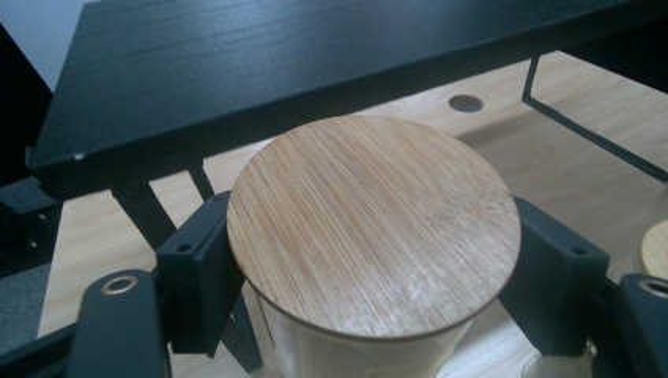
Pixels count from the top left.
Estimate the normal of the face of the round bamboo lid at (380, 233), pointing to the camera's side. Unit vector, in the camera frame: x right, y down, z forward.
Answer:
[-0.02, -0.67, -0.75]
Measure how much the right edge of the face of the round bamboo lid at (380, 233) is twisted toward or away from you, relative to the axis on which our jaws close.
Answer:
1° toward.
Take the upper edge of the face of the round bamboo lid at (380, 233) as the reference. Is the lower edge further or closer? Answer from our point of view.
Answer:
Closer.
